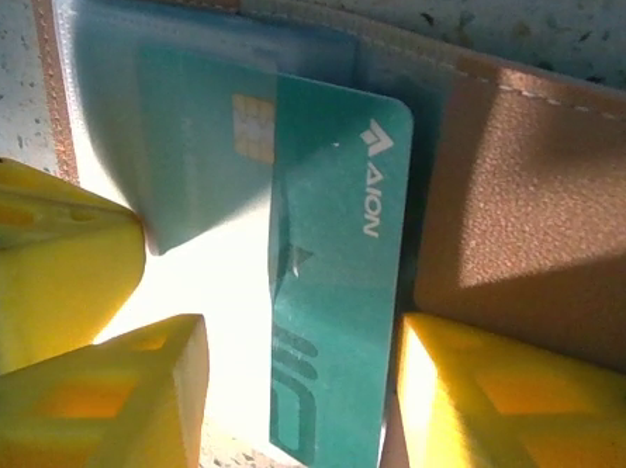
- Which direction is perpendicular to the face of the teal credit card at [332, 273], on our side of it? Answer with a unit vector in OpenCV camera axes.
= (-0.54, 0.47, -0.70)
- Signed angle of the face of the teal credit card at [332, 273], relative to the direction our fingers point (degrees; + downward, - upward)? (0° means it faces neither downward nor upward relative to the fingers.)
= -2
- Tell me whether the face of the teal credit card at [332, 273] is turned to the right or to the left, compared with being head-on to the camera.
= Left
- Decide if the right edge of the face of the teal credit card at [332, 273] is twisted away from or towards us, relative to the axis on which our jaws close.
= Towards
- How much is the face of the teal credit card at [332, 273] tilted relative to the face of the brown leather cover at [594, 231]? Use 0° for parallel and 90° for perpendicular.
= 4 deg
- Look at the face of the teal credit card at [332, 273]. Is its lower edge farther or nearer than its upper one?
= Farther
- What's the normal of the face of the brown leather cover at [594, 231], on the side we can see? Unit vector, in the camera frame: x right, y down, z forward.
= (-0.51, 0.43, -0.75)
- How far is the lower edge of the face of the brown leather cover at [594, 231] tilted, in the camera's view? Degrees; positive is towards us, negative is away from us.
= -25
